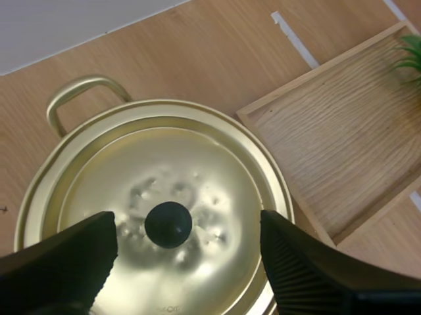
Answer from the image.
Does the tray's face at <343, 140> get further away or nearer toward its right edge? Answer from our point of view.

further away

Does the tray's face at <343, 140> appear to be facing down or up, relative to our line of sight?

up

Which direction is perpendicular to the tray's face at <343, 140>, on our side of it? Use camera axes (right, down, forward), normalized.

(0.14, -0.24, -0.96)

